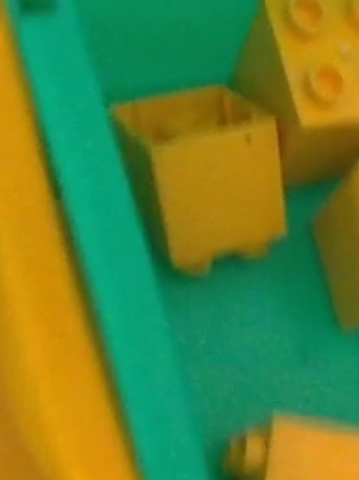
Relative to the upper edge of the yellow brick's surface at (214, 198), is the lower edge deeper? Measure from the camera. yes
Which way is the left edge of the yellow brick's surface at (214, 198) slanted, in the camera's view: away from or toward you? toward
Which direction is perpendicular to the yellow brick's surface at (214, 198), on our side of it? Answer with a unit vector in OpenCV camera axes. (0.34, 0.37, -0.87)
